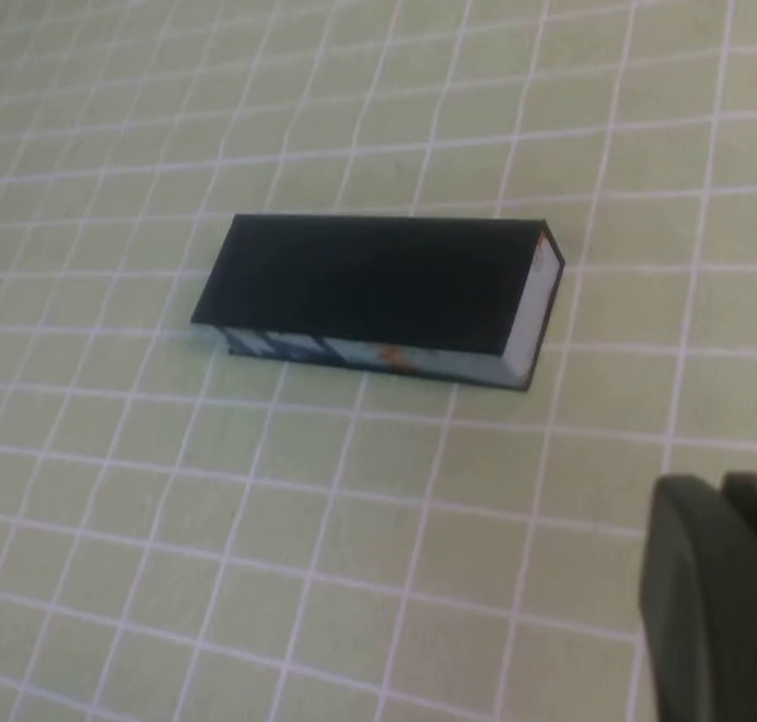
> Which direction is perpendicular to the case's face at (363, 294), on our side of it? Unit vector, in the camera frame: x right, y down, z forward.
[-0.43, -0.42, -0.80]
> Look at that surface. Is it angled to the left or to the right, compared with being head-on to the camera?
To the left
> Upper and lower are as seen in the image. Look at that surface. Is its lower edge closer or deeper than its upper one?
Closer
